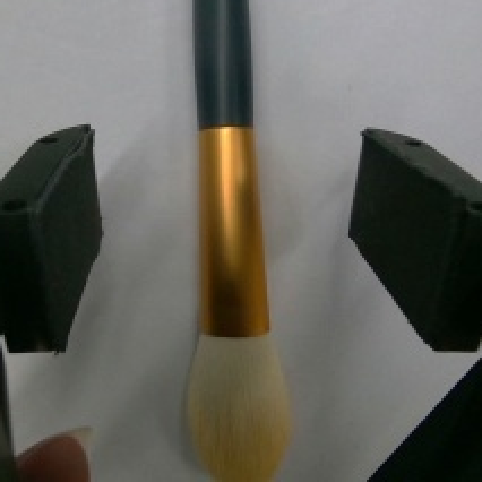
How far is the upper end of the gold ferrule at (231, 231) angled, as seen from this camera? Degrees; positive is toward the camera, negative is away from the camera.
3
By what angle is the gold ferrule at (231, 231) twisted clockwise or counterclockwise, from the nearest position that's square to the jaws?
counterclockwise by 3 degrees
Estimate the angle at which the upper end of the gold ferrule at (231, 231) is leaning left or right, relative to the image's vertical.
left by 3 degrees
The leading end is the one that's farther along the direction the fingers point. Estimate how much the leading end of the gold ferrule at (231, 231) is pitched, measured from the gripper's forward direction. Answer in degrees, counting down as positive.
-73
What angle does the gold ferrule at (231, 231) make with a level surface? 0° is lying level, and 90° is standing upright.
1 degree
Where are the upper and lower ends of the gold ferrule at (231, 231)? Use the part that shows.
(226, 128) and (235, 335)
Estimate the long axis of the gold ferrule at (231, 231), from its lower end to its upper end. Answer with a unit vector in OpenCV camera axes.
(-0.05, -1.00, -0.07)
